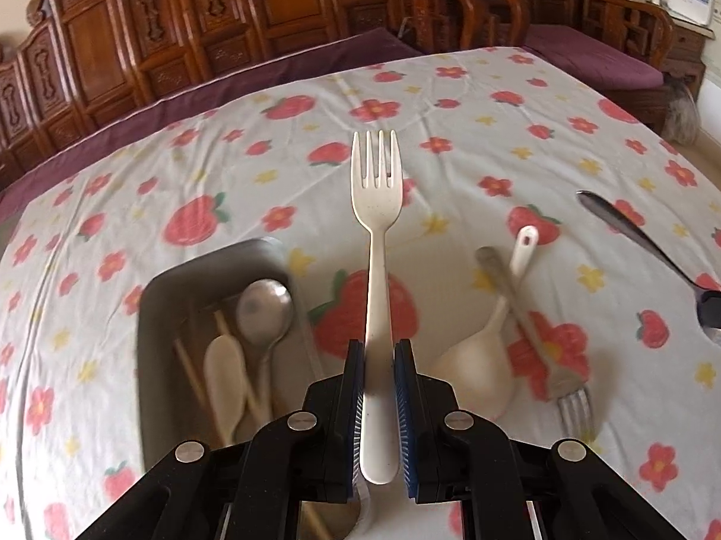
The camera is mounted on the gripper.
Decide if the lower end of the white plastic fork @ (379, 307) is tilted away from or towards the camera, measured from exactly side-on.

towards

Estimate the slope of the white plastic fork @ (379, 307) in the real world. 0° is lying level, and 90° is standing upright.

6°

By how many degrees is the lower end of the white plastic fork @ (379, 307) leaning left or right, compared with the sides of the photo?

1° right

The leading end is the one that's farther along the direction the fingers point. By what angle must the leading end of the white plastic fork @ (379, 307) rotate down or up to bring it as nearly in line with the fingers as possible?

turn it 41° down

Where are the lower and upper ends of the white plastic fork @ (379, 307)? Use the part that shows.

(381, 484) and (378, 130)

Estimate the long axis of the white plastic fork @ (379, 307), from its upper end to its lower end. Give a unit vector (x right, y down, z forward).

(-0.02, 0.84, -0.54)

